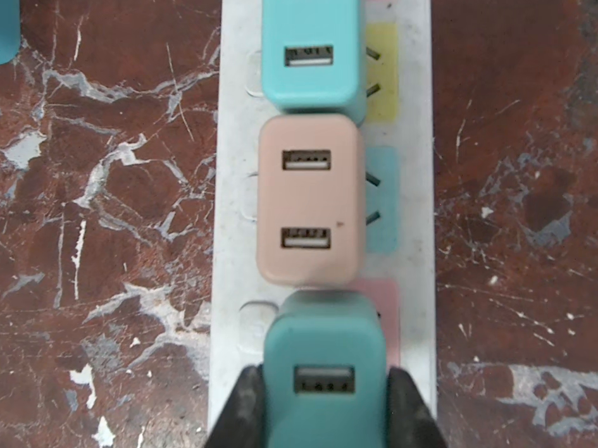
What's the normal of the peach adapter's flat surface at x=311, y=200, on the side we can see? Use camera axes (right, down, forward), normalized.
[-0.16, 0.07, -0.98]

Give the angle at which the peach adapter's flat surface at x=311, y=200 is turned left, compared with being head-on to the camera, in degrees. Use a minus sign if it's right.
8

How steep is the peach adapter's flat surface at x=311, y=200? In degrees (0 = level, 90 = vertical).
1 deg

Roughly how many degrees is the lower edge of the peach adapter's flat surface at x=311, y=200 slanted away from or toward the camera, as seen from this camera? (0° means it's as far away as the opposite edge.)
1 deg away from the camera

